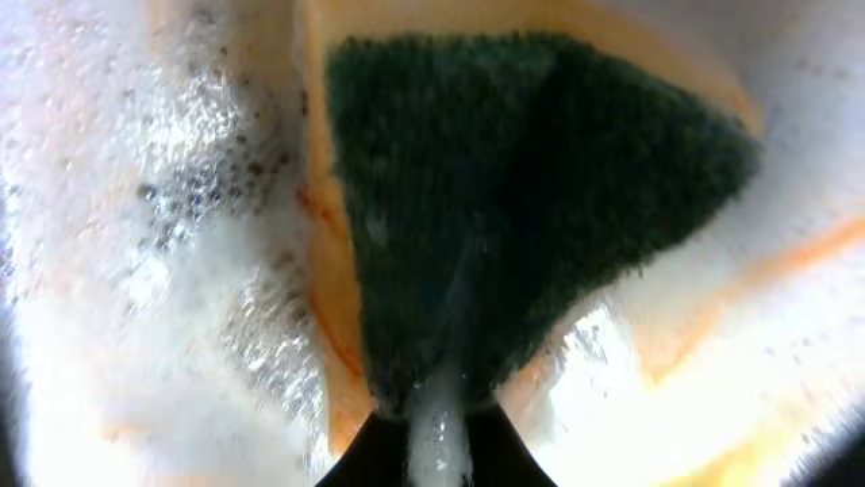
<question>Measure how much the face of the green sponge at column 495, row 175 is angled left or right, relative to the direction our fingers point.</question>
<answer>right by 4°</answer>
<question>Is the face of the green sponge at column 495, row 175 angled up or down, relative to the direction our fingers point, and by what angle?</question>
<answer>up by 5°</answer>
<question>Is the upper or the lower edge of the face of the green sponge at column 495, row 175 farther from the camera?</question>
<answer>lower</answer>
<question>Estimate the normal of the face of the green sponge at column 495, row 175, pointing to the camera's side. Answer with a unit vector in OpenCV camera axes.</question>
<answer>(0.06, 0.35, -0.93)</answer>
